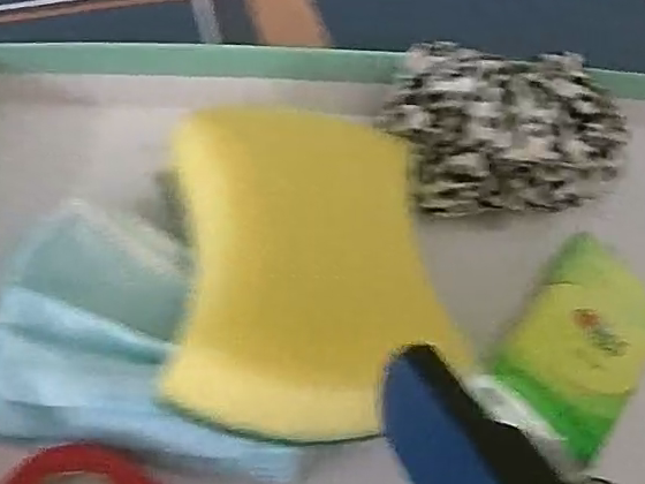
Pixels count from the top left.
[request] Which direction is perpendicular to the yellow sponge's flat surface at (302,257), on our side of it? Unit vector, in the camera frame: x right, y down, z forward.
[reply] (0.29, -0.57, -0.77)
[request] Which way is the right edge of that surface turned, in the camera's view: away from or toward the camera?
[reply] Away
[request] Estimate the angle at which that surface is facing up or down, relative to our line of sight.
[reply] Up by 35 degrees
